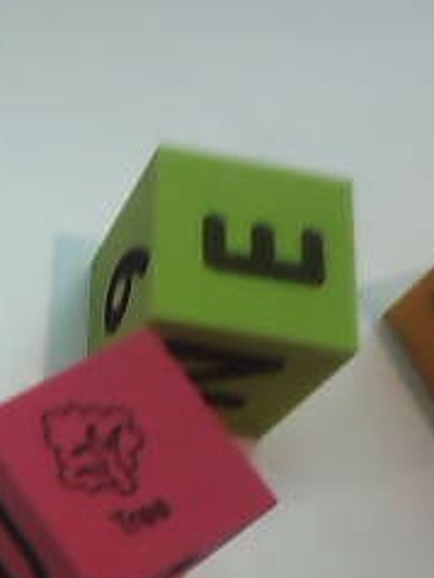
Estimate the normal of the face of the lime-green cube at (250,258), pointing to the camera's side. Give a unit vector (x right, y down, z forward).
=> (0.40, -0.53, -0.75)
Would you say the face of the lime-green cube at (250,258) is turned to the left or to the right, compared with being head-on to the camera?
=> Right.
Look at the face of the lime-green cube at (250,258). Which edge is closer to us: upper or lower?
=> Lower.
